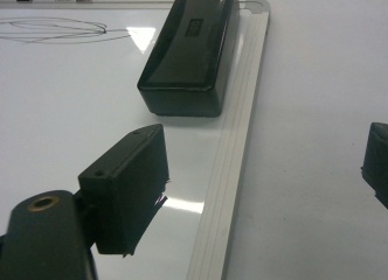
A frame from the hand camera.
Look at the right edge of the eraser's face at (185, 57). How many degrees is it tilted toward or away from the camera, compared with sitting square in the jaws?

4 degrees toward the camera

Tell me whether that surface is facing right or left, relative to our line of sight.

left

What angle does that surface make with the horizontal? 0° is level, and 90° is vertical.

2 degrees

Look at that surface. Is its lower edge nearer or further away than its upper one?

nearer

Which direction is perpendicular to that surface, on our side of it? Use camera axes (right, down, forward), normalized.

(-0.24, -0.51, -0.83)

